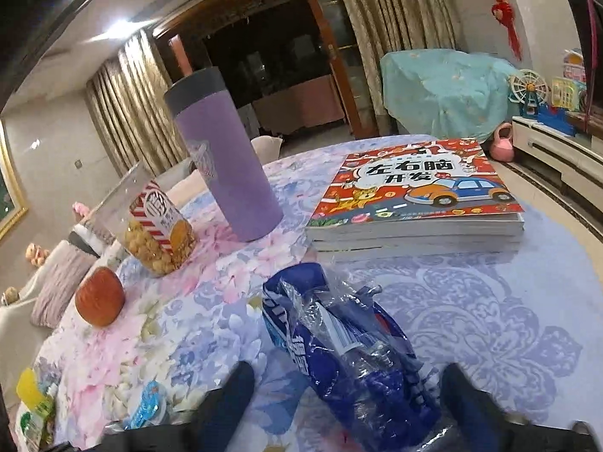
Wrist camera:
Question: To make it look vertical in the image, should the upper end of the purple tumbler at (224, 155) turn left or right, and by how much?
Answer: turn it 26° right

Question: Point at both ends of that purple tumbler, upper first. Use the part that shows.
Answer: (188, 75) and (265, 235)

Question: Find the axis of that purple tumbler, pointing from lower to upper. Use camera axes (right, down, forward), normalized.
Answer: [-0.37, -0.82, -0.44]

